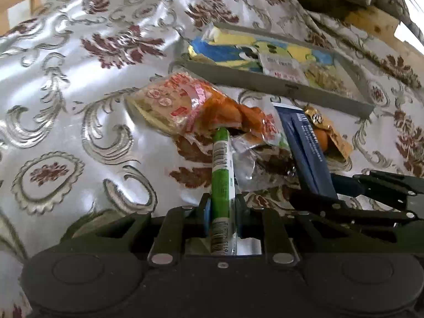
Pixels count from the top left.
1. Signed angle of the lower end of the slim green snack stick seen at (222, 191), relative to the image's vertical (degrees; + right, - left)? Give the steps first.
Ends: lower (222, 254); upper (222, 127)
Result: 0
